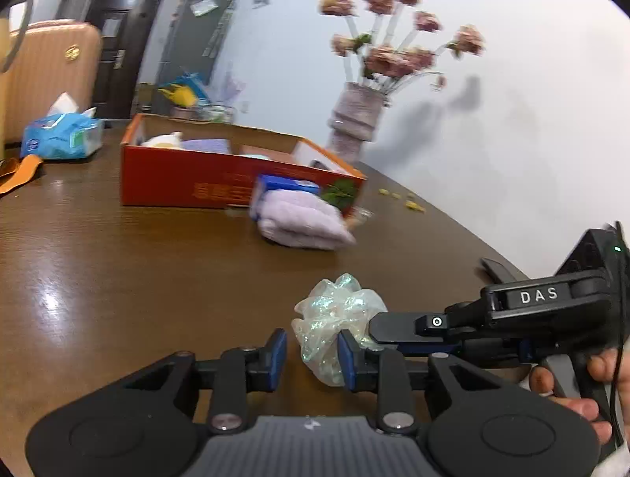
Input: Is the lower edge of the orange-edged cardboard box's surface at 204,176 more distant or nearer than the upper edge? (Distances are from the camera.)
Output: more distant
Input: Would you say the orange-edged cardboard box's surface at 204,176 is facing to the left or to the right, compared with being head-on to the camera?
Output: to the right
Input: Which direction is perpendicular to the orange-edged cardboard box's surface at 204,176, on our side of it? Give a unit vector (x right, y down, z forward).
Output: (0.43, 0.58, -0.69)
